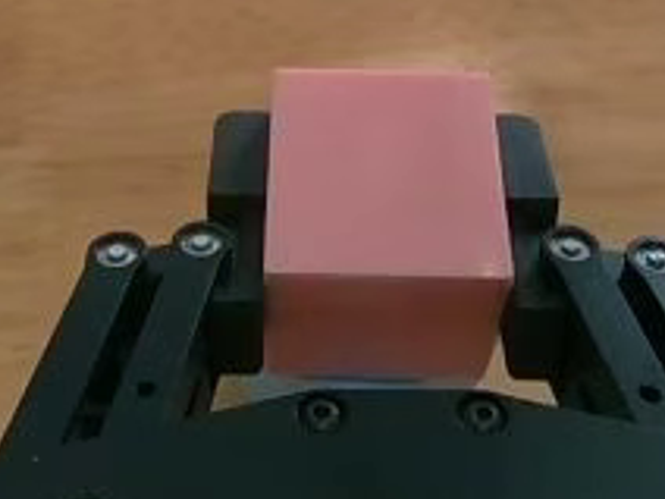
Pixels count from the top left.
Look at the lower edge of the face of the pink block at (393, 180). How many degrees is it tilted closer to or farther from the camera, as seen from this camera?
40° closer to the camera.
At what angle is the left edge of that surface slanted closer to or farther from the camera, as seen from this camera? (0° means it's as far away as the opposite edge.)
3° closer to the camera.
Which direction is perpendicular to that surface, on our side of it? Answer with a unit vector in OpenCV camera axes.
x=0.01, y=-0.60, z=-0.80
